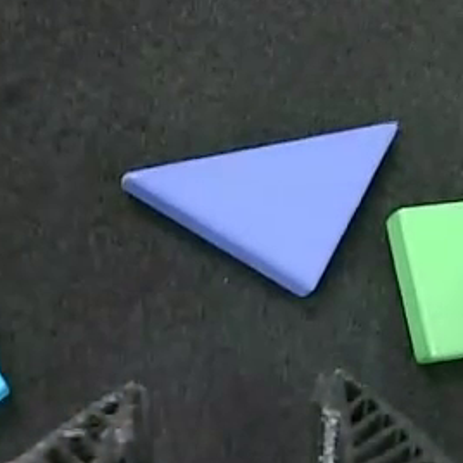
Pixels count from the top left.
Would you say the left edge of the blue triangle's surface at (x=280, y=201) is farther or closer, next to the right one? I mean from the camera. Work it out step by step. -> Normal (right, down, forward): x=0.20, y=-0.31, z=-0.93
Result: closer
